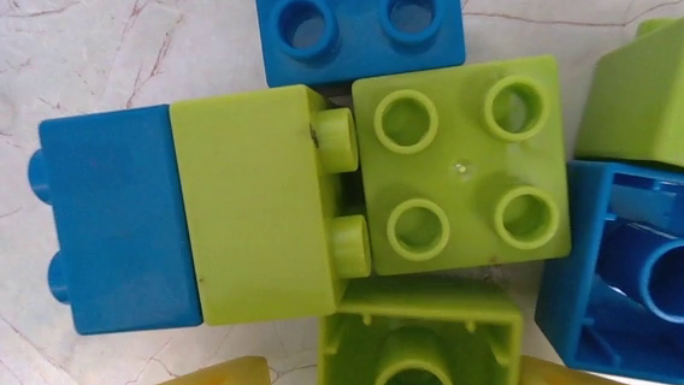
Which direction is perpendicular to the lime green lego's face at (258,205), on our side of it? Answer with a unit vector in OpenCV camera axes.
x=-0.12, y=0.10, z=-0.99

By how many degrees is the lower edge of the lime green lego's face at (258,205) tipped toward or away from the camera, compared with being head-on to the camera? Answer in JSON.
{"direction": "away", "degrees": 7}

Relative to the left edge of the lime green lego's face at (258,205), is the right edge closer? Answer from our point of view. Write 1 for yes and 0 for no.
1

